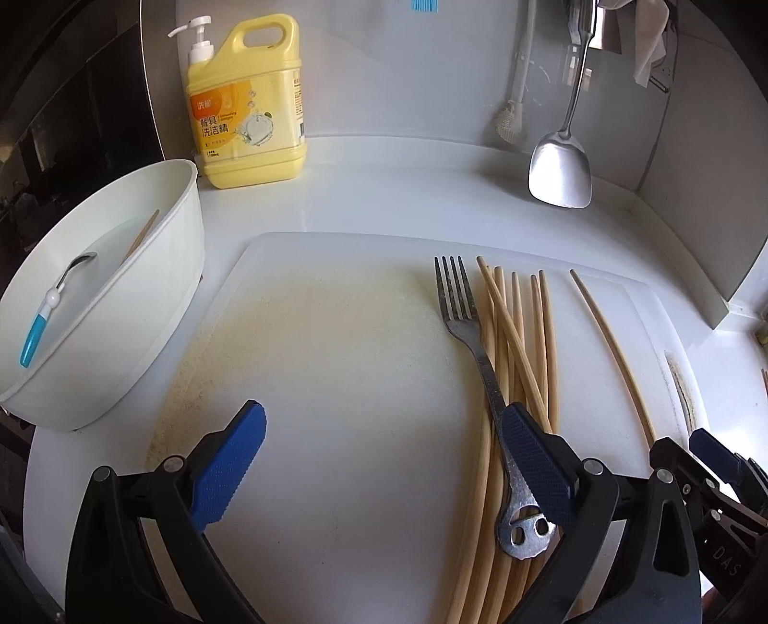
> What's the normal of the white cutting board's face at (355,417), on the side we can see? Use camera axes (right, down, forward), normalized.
[0.02, -0.65, -0.76]
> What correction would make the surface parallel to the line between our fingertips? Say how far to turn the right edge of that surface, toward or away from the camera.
0 deg
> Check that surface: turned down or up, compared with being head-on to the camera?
up
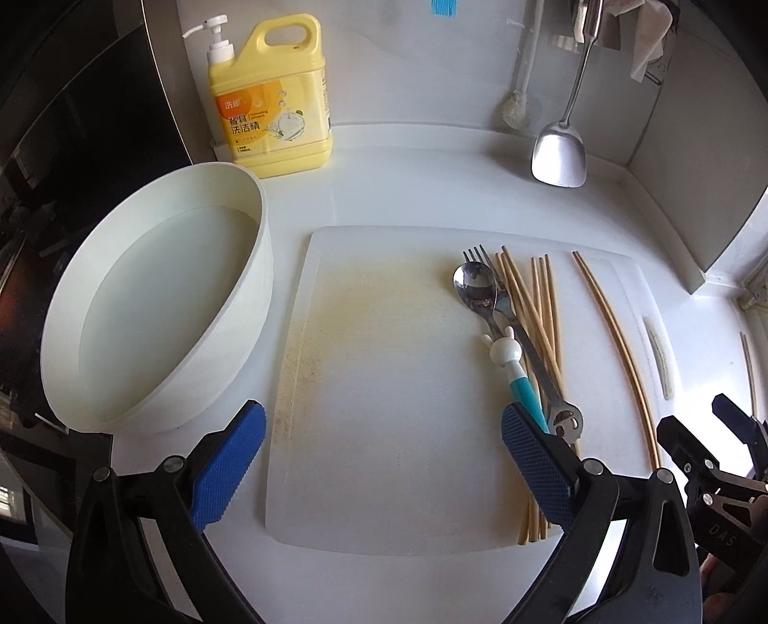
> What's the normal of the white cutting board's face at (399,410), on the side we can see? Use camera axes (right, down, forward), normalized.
[-0.01, -0.52, -0.86]
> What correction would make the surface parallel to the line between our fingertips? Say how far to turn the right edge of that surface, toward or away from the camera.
turn it 1 deg away from the camera
